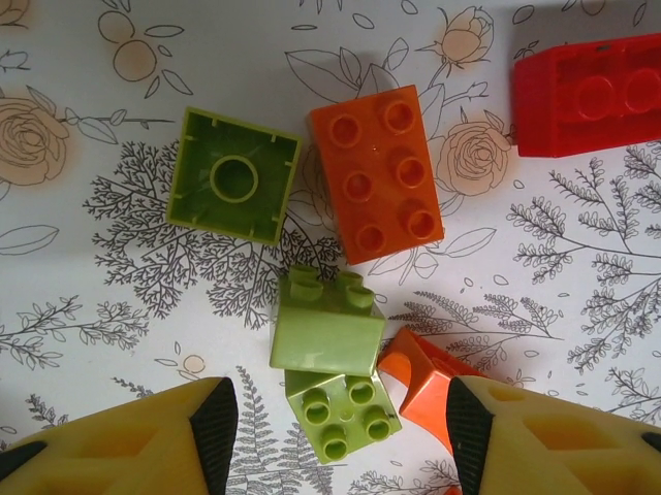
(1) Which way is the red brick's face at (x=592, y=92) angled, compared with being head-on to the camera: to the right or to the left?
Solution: Right
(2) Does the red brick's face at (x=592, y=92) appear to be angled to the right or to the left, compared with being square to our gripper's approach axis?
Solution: Right
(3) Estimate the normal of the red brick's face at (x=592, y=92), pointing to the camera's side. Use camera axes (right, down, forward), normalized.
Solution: [0.16, 0.27, -0.95]
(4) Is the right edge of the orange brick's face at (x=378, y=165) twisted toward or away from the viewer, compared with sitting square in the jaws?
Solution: Away
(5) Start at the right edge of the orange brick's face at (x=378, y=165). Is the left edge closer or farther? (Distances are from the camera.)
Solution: Closer
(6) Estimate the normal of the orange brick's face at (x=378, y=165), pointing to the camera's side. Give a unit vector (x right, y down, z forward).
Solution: [0.14, 0.21, -0.97]
